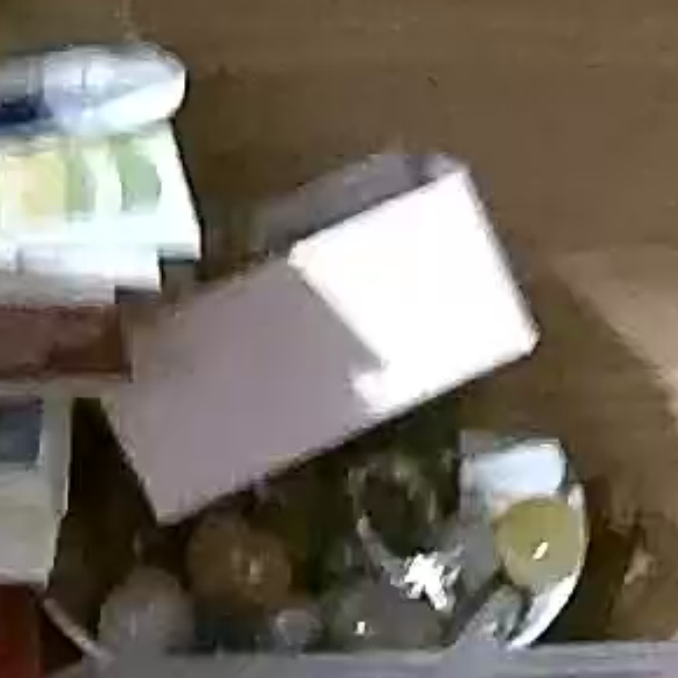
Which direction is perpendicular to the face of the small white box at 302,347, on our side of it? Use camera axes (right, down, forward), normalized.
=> (0.11, 0.25, -0.96)
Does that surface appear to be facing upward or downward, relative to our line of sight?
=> Down.
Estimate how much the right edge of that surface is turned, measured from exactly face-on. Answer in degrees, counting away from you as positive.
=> 5
